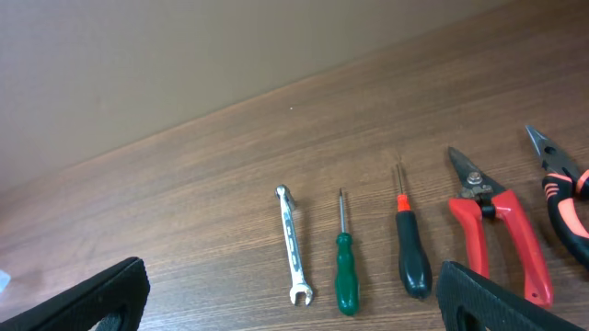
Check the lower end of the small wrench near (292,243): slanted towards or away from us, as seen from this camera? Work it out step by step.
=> Ends: lower (302,306); upper (282,184)
Axis, upper to lower (right, down, forward): x=0.15, y=0.72, z=-0.67
Result: Towards.
